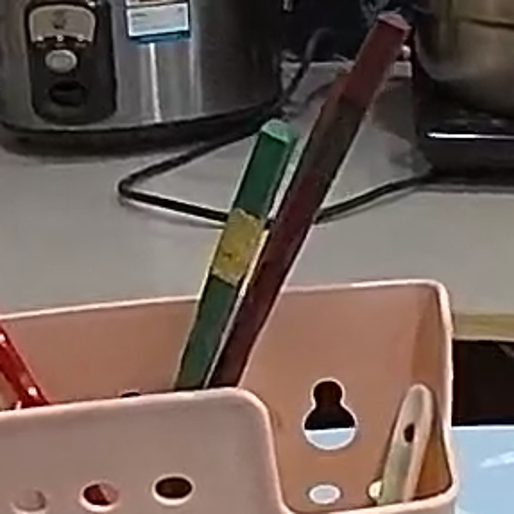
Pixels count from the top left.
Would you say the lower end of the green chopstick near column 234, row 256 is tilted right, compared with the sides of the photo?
No
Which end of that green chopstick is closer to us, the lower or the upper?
Upper
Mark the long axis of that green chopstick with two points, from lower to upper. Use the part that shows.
column 186, row 393 and column 284, row 120
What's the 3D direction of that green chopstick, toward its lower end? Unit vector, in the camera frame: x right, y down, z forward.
(-0.28, 0.76, 0.59)
